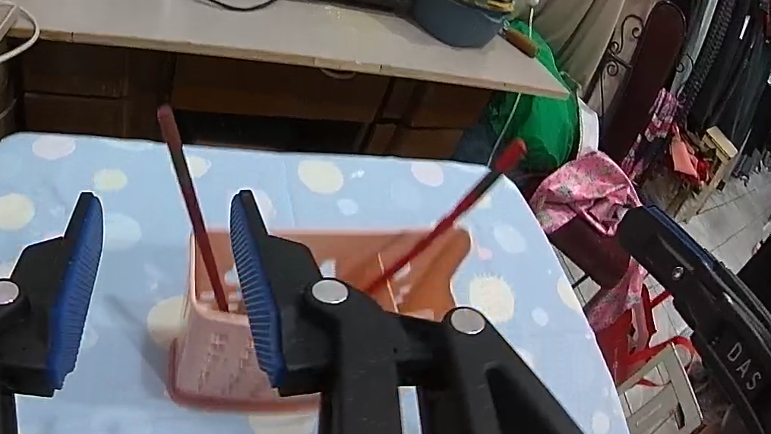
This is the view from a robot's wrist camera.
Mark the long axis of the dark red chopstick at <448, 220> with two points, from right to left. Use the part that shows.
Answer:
<523, 142> and <366, 291>
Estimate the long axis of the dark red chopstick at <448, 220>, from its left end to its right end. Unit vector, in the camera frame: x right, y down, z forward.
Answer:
[0.70, -0.63, -0.32]
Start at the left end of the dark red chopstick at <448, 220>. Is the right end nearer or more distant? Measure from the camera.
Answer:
Nearer
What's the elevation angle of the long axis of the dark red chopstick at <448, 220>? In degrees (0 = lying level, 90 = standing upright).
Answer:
62°
